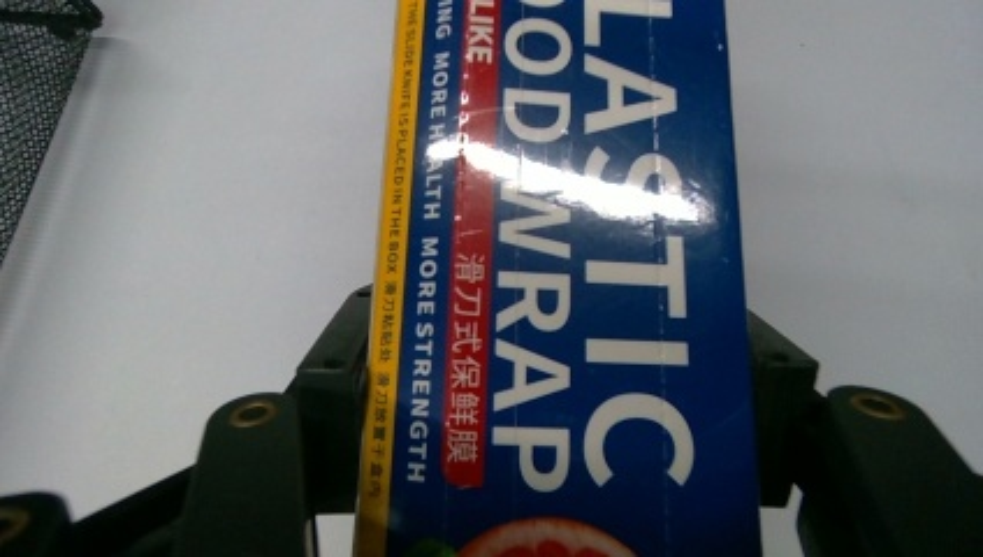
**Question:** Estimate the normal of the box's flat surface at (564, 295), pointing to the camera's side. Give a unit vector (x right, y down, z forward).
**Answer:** [0.01, -0.23, -0.97]

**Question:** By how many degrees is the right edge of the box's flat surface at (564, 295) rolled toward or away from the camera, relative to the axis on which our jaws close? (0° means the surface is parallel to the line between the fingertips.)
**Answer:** 0°

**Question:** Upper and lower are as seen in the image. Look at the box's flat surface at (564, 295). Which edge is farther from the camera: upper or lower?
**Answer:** Upper

